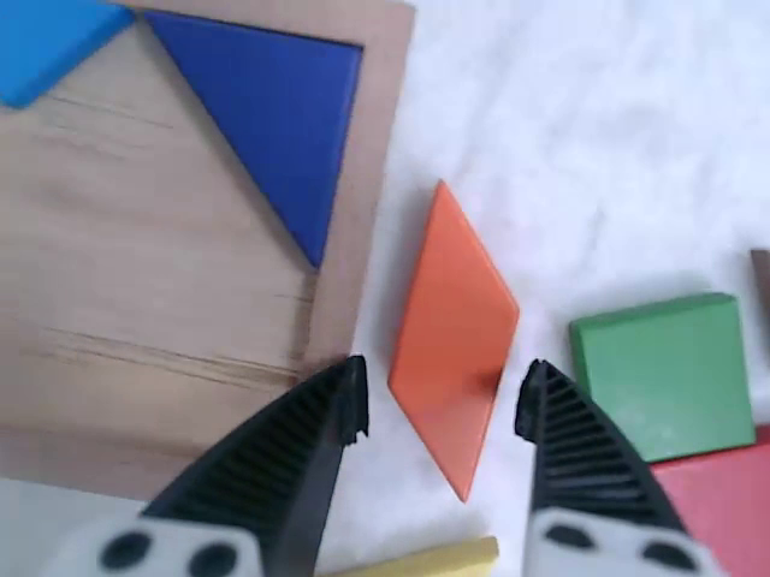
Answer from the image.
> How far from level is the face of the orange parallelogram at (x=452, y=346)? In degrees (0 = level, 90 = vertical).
1°.
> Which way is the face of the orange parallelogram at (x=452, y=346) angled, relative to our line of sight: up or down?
Down.
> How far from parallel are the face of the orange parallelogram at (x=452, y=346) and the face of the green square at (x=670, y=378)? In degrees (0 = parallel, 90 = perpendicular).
4°.
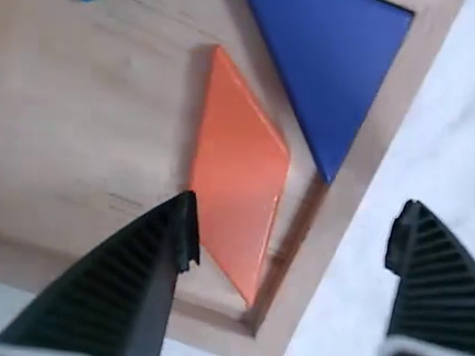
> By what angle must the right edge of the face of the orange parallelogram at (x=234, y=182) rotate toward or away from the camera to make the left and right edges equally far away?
Turn it 2° away from the camera.
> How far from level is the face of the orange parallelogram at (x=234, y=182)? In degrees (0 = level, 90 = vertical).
2°.
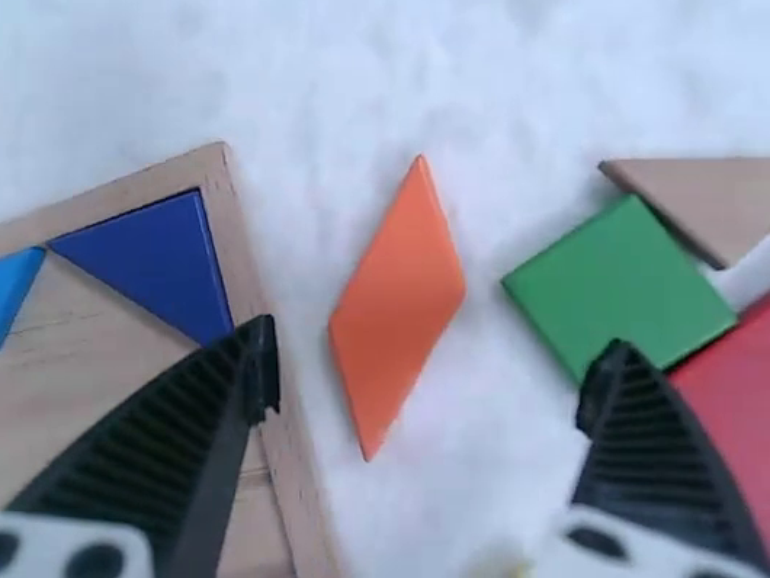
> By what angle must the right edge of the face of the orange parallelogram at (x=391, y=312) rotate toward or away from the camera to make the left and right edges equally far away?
Turn it 7° away from the camera.
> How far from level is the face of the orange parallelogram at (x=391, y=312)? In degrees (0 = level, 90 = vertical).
1°.
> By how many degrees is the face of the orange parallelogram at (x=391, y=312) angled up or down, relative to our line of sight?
4° down.
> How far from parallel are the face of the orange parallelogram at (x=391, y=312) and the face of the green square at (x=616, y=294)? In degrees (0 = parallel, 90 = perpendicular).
4°.
